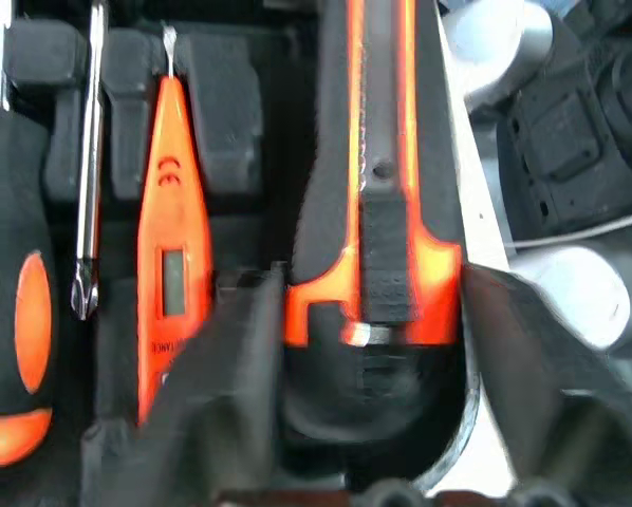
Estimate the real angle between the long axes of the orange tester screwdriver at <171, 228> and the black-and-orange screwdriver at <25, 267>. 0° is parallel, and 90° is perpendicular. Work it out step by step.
Ends: upper <176, 29>; lower <168, 420>
Axis, lower to upper (right, down, forward): x=-0.09, y=-0.95, z=0.31
Other ends: upper <20, 75>; lower <30, 459>
Other axis, lower to upper: x=-0.20, y=-0.94, z=0.26
Result: 7°
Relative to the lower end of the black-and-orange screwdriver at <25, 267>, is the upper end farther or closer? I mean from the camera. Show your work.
Ends: upper <20, 75>; lower <30, 459>
Axis, lower to upper (right, down, forward): x=-0.20, y=-0.94, z=0.26
Result: Farther
